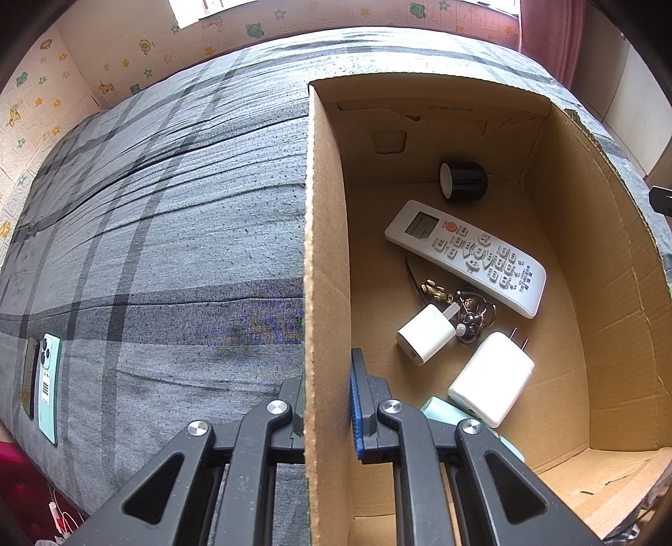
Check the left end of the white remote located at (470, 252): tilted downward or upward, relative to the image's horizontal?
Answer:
up
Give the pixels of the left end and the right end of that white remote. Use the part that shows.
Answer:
(392, 214) and (544, 297)
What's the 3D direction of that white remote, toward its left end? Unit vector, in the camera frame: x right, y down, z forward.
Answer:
x=-0.75, y=-0.46, z=0.47
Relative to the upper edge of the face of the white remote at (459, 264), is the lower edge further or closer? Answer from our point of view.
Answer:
closer
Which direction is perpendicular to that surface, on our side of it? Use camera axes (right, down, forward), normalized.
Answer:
x=-0.22, y=-0.50, z=-0.84
